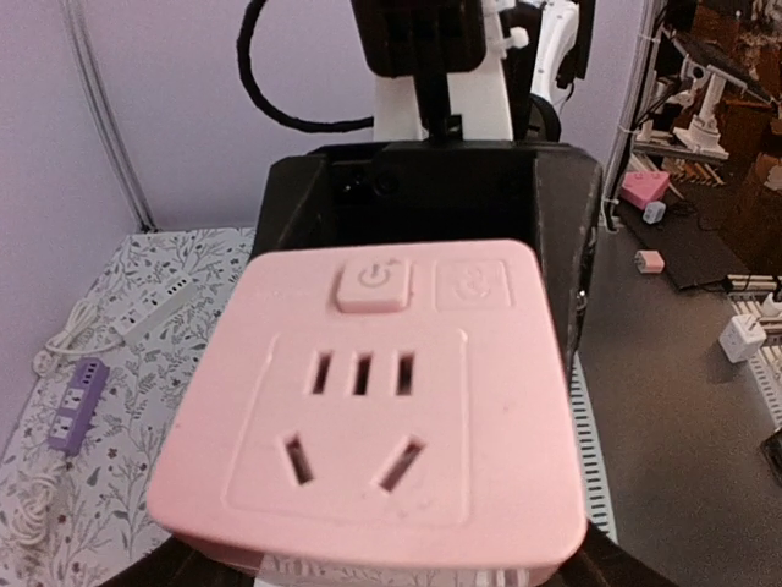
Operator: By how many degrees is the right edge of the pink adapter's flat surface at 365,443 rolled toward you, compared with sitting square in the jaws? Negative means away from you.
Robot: 7
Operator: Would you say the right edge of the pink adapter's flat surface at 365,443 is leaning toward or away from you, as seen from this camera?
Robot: toward
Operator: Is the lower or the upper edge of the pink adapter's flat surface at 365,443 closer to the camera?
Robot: lower
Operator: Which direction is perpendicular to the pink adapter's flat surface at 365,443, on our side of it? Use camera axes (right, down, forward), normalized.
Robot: (-0.12, -0.72, -0.68)
